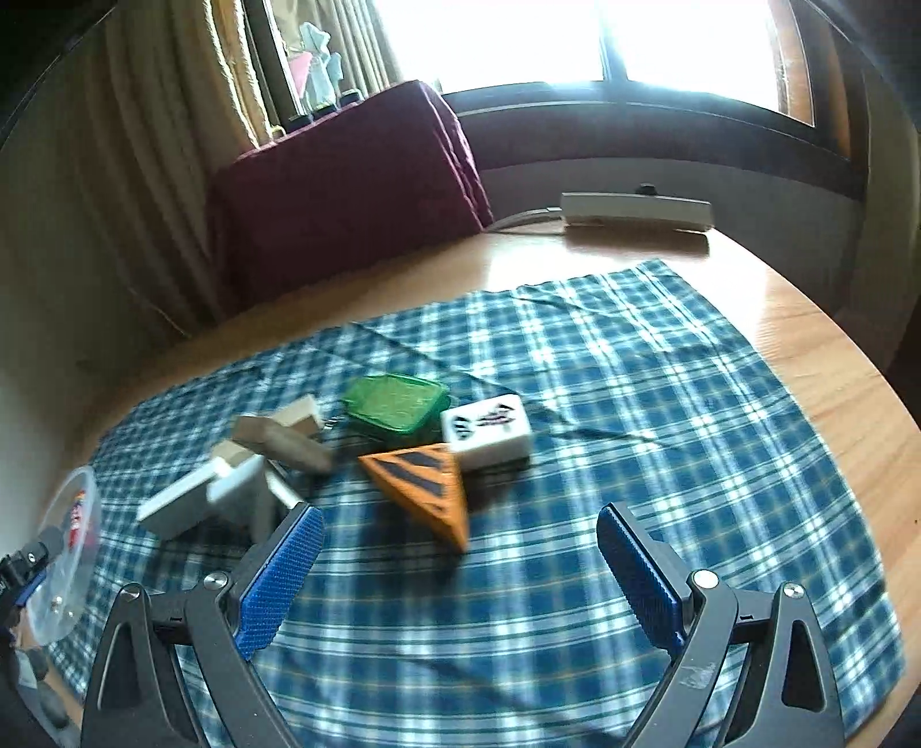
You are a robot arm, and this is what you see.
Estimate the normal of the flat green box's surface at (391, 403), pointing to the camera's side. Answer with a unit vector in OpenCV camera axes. x=-0.23, y=-0.73, z=-0.64
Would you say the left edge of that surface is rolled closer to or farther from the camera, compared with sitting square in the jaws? Farther from the camera
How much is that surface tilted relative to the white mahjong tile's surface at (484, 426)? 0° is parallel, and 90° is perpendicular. 1°
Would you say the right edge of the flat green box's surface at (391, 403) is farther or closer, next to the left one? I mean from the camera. Closer
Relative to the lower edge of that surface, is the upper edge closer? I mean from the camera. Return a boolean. False
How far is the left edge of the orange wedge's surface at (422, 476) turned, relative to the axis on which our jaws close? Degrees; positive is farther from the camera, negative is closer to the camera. 12
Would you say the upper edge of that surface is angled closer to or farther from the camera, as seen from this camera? Farther from the camera
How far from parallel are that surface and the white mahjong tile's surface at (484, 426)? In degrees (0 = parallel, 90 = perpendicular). 2°
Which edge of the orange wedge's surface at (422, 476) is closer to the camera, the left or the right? The right edge
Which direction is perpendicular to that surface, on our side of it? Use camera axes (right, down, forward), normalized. x=-0.20, y=-0.75, z=-0.63
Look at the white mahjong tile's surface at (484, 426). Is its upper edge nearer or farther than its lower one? Farther
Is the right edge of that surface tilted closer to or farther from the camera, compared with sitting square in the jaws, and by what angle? Closer to the camera by 12°
